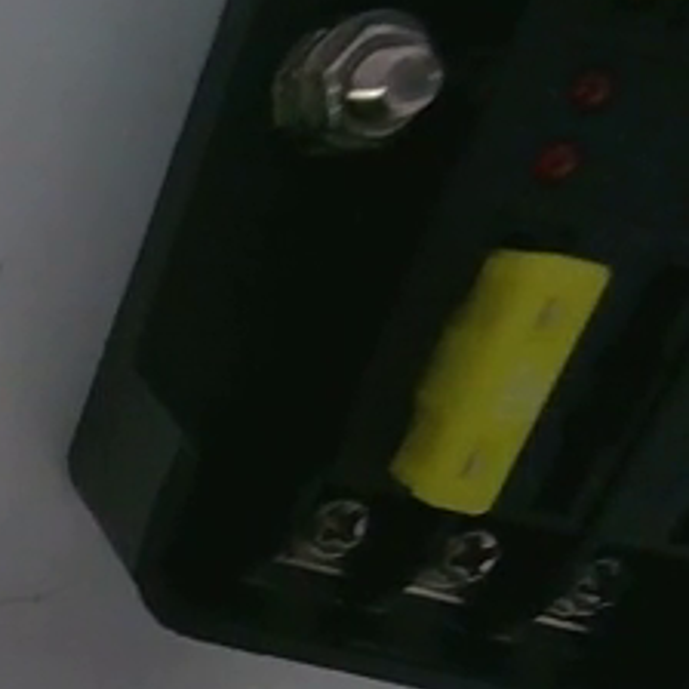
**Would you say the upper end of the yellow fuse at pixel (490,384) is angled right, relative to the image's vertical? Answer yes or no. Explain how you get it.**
Ends: upper (557,254); lower (429,503)
Result: yes

